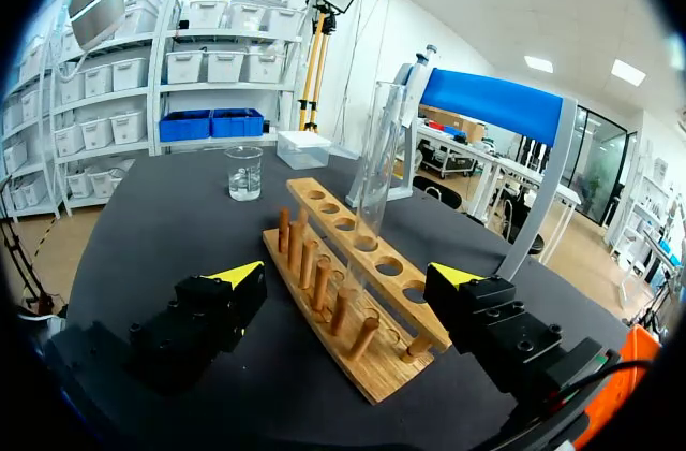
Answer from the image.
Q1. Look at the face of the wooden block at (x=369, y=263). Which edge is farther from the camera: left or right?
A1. Right.

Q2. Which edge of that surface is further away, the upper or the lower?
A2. Upper.

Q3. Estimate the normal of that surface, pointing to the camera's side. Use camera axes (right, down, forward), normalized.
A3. x=0.11, y=-0.81, z=-0.57

